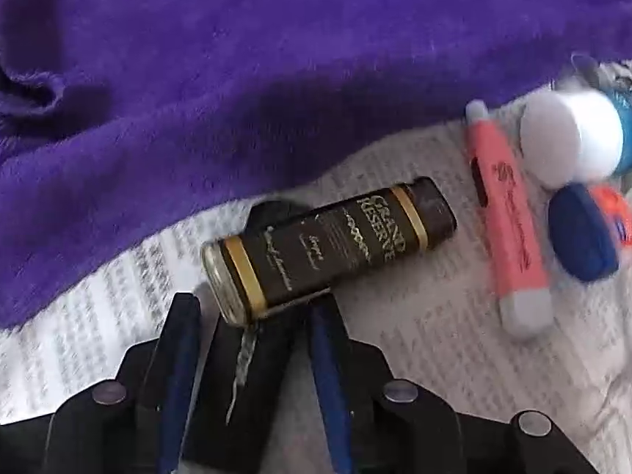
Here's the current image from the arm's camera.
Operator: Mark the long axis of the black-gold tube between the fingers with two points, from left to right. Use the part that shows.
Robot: column 213, row 292 and column 446, row 196
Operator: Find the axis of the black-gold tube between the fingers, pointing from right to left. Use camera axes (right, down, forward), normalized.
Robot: [-0.86, 0.33, -0.40]
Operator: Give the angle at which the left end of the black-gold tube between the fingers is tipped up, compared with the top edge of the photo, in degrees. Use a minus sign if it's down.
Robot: -22
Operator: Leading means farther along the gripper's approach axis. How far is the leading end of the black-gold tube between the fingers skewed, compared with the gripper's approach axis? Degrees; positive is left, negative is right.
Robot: -68
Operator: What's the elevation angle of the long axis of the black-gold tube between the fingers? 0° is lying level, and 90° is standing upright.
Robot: 7 deg
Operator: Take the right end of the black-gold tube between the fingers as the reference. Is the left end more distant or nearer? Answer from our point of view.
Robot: nearer
